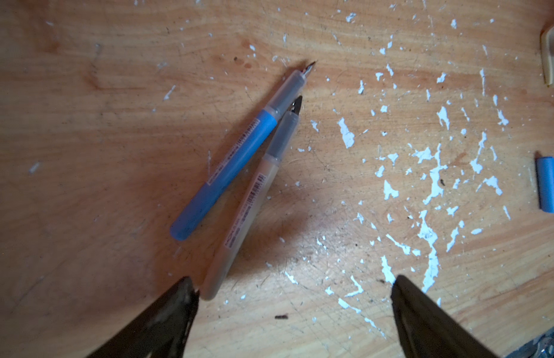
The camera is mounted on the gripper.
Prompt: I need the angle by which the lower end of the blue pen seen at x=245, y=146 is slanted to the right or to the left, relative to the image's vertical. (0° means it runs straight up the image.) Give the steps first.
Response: Ends: lower x=174, y=238; upper x=313, y=60
Result: to the left by 38°

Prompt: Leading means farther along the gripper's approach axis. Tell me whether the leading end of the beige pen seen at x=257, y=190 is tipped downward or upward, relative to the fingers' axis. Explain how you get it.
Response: Ends: upper x=302, y=96; lower x=204, y=299
Axis, lower to upper (right, down, forward): x=0.45, y=-0.89, z=0.04
Fingers: x=0.05, y=-0.48, z=0.88
Result: upward

